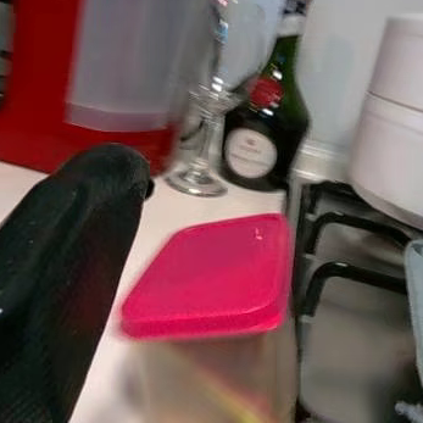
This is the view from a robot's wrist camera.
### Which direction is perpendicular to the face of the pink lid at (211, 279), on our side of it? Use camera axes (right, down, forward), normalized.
(-0.18, -0.93, -0.33)

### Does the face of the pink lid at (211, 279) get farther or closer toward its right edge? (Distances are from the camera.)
closer

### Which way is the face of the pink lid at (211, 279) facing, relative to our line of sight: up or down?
up

